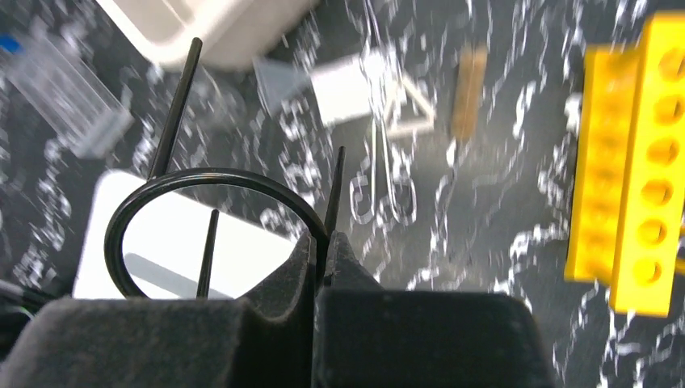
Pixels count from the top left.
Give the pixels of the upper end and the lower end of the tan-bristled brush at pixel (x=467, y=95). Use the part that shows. (x=472, y=46) and (x=462, y=141)
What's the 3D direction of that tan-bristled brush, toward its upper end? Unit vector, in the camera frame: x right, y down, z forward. [0.06, -0.99, -0.15]
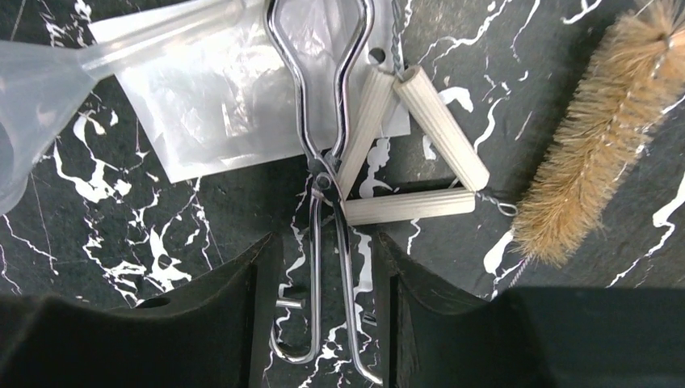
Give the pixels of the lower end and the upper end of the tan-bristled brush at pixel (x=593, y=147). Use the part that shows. (x=534, y=260) and (x=673, y=0)
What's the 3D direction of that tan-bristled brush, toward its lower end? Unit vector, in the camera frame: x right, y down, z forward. [-0.10, 0.85, 0.52]
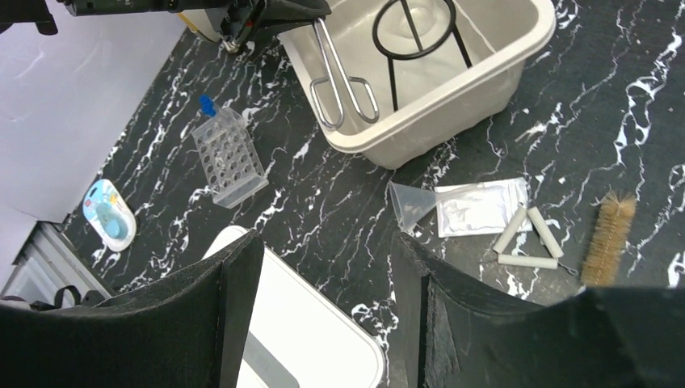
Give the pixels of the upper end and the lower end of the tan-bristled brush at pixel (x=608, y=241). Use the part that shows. (x=621, y=193) and (x=596, y=288)
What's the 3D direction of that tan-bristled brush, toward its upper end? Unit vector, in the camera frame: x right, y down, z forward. [0.32, -0.94, 0.09]
